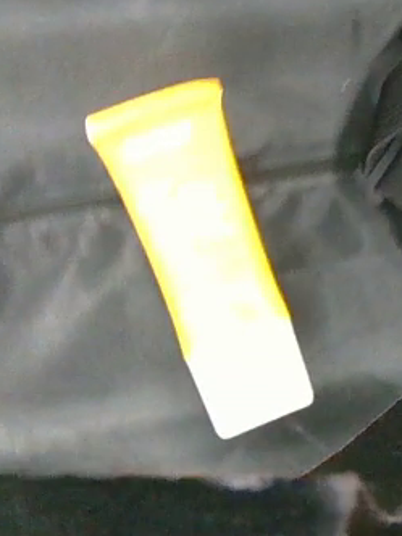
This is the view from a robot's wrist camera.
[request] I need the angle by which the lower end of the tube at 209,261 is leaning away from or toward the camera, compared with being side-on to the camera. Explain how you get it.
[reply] Ends: lower 262,425; upper 154,90
Axis, upper to lower (right, down, forward): (0.29, 0.95, -0.07)
Result: 5° toward
